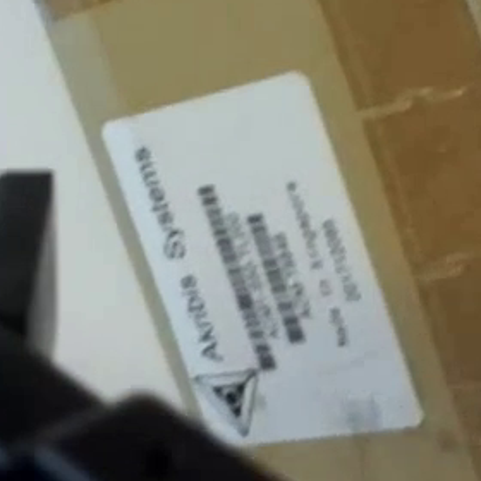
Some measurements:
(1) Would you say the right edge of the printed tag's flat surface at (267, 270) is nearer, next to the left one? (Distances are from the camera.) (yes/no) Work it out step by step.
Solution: Normal (right, down, forward): [-0.42, 0.37, -0.83]
Result: Yes.
